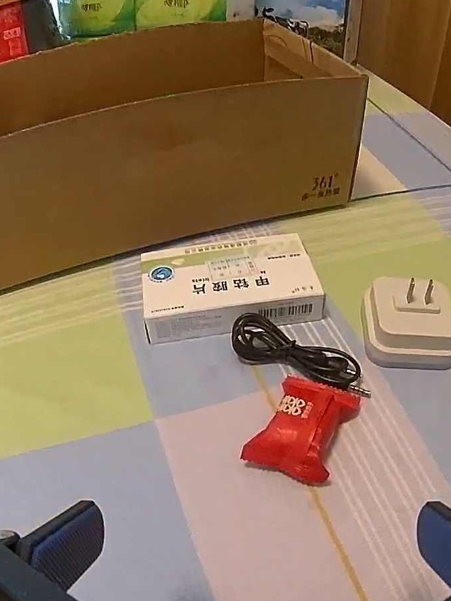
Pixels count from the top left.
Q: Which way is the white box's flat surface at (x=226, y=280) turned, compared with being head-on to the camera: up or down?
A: up
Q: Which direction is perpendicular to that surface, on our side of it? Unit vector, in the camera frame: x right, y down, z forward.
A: [-0.04, -0.72, -0.69]
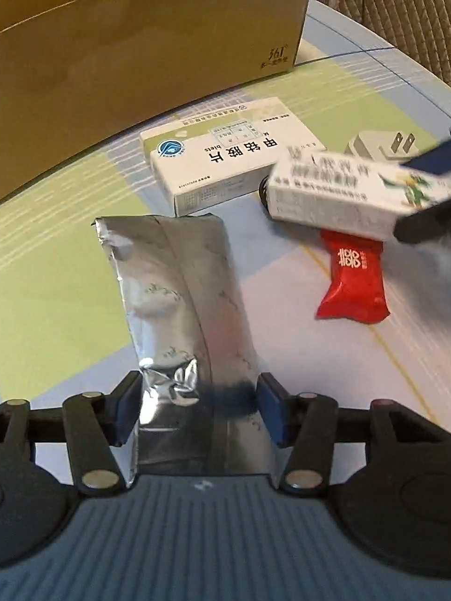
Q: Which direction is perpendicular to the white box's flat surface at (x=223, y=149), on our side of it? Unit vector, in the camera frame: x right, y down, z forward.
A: [0.05, -0.36, -0.93]
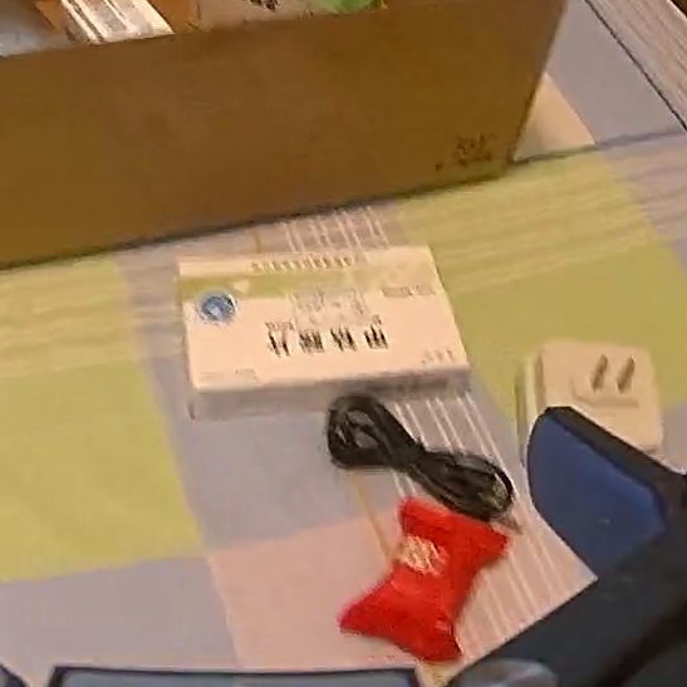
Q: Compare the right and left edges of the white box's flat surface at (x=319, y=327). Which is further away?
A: the right edge
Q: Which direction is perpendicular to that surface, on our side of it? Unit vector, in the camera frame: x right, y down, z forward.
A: [0.15, -0.57, -0.81]
